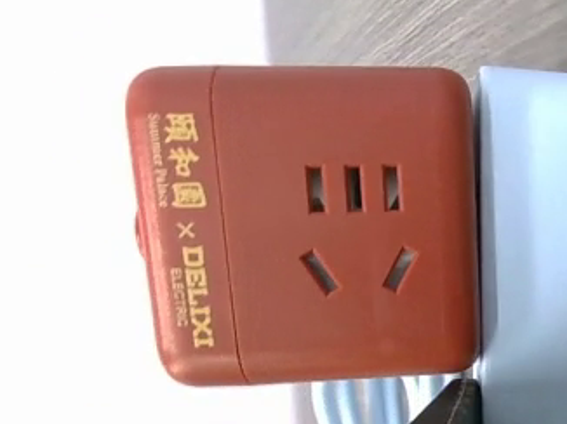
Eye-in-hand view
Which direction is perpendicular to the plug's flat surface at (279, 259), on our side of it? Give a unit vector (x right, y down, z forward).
x=-0.19, y=0.02, z=-0.98
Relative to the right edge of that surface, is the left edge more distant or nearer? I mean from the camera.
More distant.
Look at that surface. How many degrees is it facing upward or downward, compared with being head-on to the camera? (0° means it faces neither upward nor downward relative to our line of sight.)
5° down.
